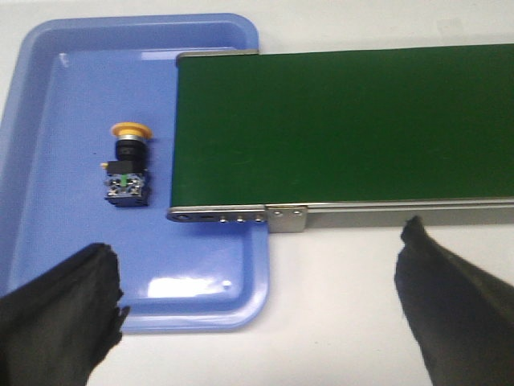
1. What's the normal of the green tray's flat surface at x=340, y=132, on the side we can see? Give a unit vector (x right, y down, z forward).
x=-0.05, y=-0.36, z=-0.93
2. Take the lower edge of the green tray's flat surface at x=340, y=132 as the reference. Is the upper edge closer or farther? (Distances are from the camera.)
farther
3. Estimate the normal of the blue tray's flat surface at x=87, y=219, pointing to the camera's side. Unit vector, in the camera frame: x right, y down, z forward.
x=-0.05, y=-0.36, z=-0.93
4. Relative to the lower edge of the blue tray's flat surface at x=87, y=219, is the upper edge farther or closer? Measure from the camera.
farther
